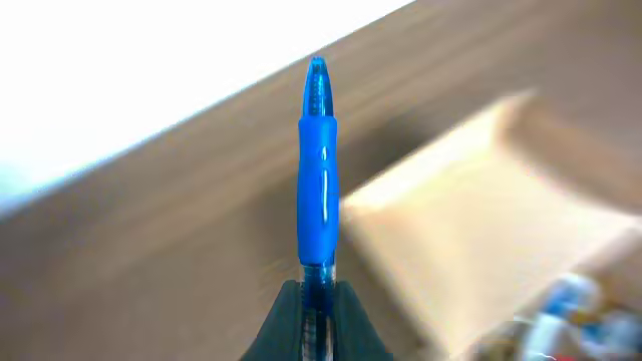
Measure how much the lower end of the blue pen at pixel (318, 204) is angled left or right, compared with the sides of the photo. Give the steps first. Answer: Ends: lower (319, 359); upper (317, 57)
Result: Right by 1 degree.
